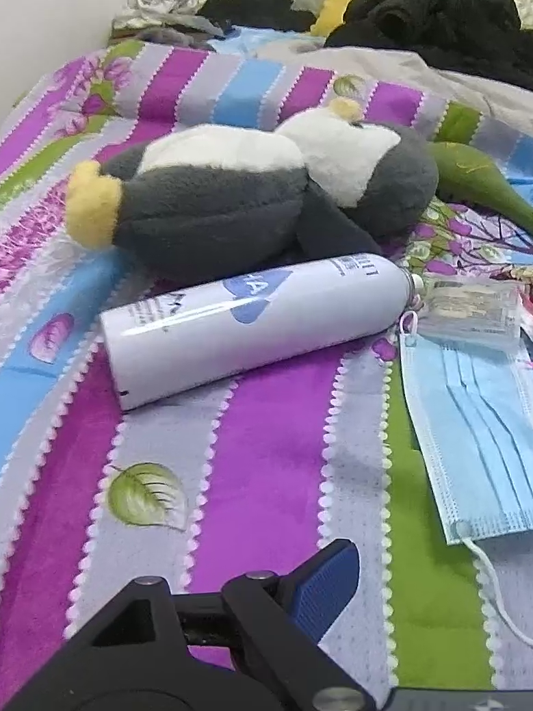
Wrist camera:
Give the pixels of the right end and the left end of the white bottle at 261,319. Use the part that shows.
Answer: 418,281 and 110,367
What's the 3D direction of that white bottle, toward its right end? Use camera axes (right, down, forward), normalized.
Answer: [0.90, -0.26, 0.34]
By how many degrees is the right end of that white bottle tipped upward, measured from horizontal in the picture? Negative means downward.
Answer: 16
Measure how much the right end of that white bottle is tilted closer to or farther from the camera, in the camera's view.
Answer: farther by 22°
